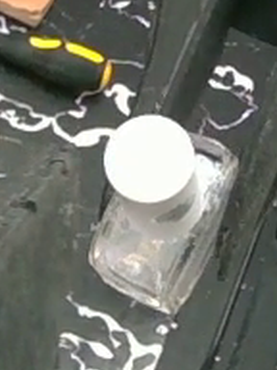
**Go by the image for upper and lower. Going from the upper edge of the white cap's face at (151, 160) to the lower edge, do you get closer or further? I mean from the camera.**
closer

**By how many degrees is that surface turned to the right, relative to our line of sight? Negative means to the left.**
-6

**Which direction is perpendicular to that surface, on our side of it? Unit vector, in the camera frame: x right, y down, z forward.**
(-0.11, -0.27, -0.96)

